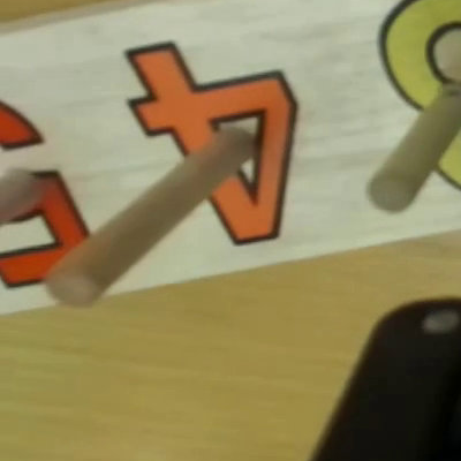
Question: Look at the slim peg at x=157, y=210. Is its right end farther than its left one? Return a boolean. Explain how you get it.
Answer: Ends: right x=245, y=130; left x=57, y=301
Axis, left to right (right, down, forward): x=0.43, y=-0.55, z=0.71
Result: true

